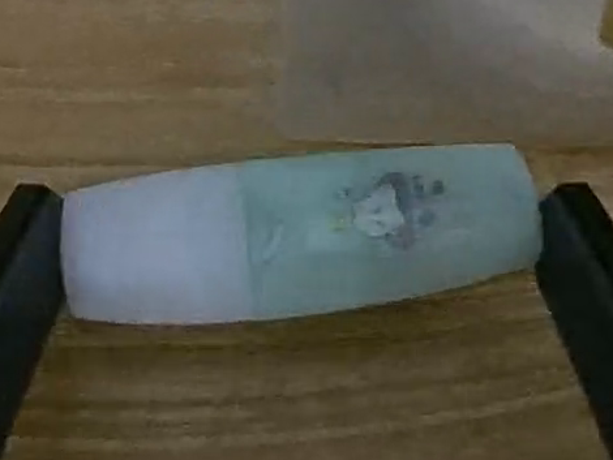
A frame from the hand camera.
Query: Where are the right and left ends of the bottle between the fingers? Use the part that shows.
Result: (538, 195) and (59, 267)
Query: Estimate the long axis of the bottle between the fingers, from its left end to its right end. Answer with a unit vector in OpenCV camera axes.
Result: x=0.99, y=-0.15, z=0.04
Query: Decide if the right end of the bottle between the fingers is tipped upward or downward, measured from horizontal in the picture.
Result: upward
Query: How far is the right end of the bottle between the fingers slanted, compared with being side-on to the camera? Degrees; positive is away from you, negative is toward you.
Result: 2
